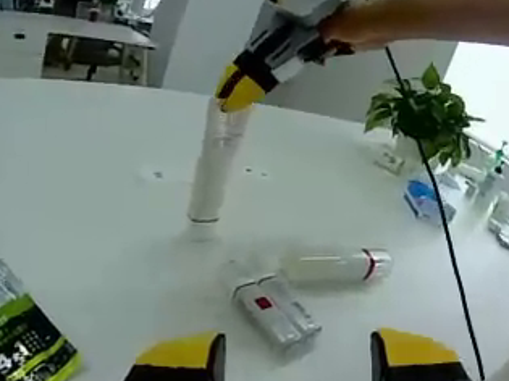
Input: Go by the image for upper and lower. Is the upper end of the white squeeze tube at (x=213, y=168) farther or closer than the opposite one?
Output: Closer.
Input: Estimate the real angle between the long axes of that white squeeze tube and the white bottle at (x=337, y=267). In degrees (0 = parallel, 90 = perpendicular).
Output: 89 degrees.
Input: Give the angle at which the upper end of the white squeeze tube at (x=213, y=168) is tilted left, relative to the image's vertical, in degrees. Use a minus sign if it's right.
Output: -12
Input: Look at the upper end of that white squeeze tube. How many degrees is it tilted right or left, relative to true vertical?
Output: 3 degrees left.
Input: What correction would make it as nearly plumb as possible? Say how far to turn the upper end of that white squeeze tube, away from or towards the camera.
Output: 0 degrees.
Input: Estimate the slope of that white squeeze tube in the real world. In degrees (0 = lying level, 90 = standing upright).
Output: 87 degrees.
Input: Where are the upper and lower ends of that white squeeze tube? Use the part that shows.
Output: (x=229, y=101) and (x=200, y=235)
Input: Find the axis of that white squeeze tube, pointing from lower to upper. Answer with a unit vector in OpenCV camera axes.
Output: x=0.24, y=-0.87, z=-0.42
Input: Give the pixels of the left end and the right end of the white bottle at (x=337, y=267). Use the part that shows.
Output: (x=281, y=267) and (x=392, y=264)
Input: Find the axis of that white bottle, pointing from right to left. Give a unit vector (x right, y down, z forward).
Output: x=-0.95, y=-0.09, z=-0.31
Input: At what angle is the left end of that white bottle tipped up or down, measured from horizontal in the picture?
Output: 2 degrees down.
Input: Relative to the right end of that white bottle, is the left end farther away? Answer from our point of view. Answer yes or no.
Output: No.
